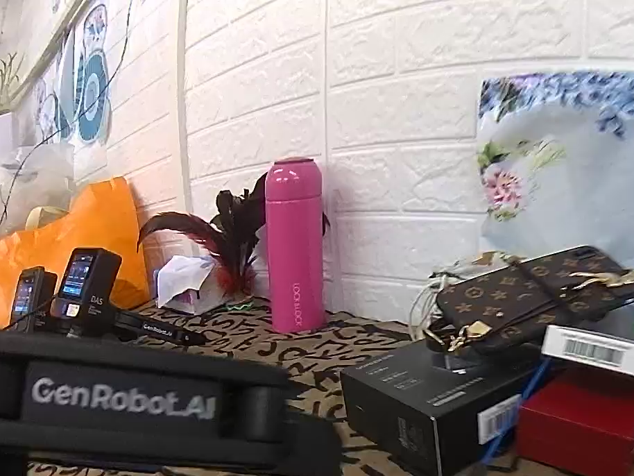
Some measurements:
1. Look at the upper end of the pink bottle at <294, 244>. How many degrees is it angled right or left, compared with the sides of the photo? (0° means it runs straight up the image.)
left by 1°
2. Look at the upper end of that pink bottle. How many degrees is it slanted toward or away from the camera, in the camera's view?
toward by 8°
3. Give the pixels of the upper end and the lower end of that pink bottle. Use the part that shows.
<296, 158> and <298, 331>
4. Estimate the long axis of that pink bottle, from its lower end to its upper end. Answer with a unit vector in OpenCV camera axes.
[-0.03, -0.99, -0.13]
